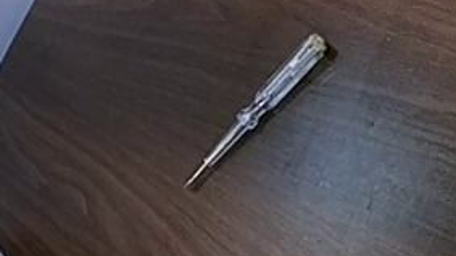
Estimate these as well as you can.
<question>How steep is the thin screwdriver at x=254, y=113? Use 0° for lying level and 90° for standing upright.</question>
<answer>3°</answer>
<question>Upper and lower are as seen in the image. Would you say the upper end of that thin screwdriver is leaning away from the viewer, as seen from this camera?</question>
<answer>No</answer>
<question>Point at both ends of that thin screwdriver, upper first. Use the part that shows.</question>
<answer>x=322, y=38 and x=185, y=186</answer>
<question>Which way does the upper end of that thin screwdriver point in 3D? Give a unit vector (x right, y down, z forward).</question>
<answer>(0.66, -0.72, -0.22)</answer>
